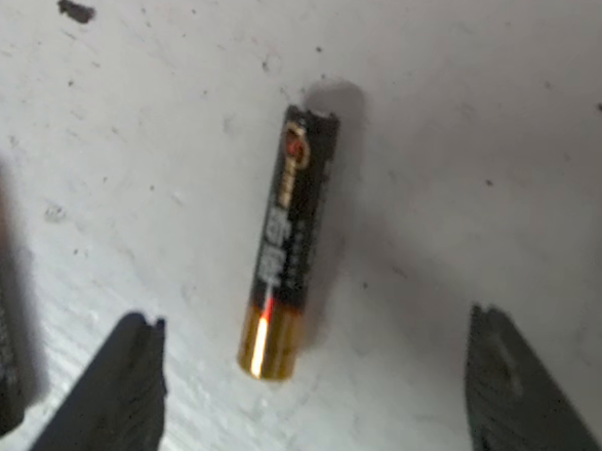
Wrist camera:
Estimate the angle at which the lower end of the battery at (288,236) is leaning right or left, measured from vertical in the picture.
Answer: 10° left
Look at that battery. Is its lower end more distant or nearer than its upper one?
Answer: more distant
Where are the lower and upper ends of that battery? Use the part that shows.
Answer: (262,380) and (312,109)
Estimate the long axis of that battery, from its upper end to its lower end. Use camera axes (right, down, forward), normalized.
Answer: [-0.19, 0.95, 0.26]
